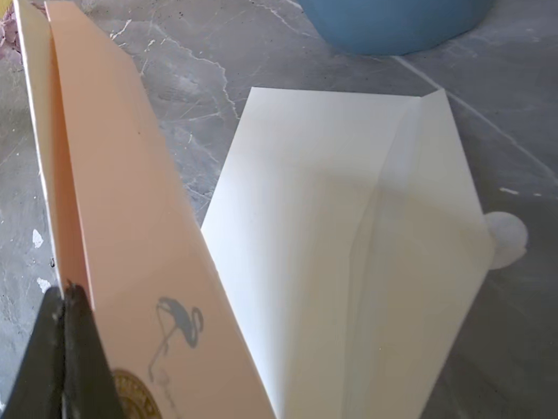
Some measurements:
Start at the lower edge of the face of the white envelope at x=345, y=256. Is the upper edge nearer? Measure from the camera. No.
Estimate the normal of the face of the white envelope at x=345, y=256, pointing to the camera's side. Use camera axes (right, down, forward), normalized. x=-0.17, y=-0.41, z=-0.89
